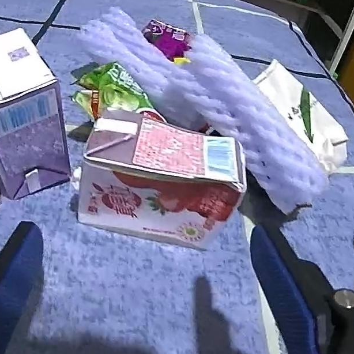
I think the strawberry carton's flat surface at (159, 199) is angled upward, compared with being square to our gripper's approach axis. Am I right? No
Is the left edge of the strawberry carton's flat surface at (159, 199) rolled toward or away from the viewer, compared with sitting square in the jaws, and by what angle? 6 deg away
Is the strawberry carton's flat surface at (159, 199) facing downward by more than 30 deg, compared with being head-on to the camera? Yes
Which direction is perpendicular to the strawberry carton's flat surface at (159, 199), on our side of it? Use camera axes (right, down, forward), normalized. [-0.04, 0.72, -0.70]
